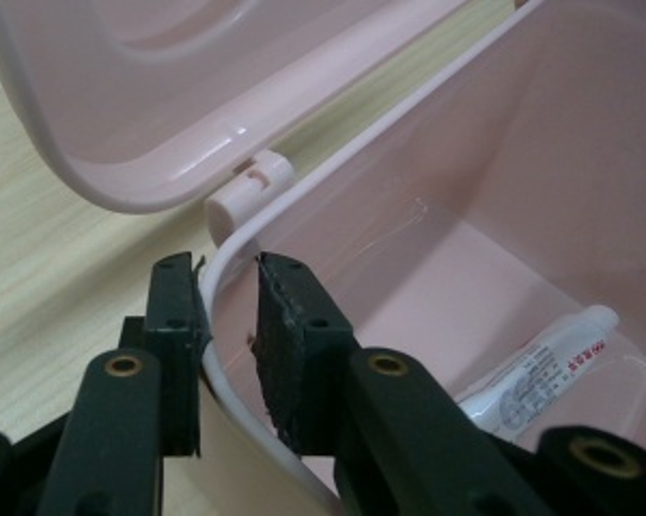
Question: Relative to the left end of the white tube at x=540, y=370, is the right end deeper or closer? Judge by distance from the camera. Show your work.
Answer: Ends: right x=609, y=309; left x=478, y=426
Axis, left to right (right, down, forward): x=0.71, y=-0.45, z=0.54
Result: Deeper.

